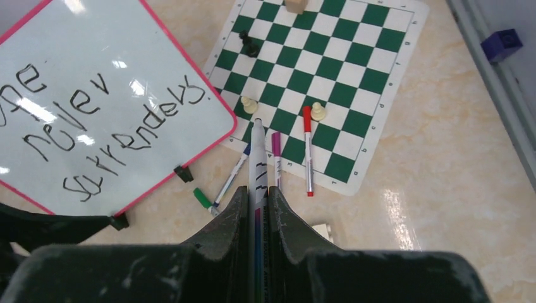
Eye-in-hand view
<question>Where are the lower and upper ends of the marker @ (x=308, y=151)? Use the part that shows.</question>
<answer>(x=310, y=196) and (x=306, y=106)</answer>
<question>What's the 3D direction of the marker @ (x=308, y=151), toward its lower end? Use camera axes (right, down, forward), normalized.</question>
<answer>x=0.01, y=0.99, z=-0.16</answer>
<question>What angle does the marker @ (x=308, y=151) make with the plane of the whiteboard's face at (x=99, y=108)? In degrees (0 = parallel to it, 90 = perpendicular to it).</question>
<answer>36°</answer>
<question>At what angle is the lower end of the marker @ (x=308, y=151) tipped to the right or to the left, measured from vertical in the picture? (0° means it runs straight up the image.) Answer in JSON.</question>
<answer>{"direction": "right", "degrees": 2}</answer>
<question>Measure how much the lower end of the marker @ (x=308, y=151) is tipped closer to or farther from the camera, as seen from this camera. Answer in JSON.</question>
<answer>{"direction": "closer", "degrees": 9}</answer>
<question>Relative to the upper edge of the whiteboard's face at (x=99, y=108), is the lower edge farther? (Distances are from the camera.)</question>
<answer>Yep</answer>
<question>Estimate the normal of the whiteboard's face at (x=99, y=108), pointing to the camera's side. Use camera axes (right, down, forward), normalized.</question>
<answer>x=0.19, y=0.45, z=-0.87</answer>
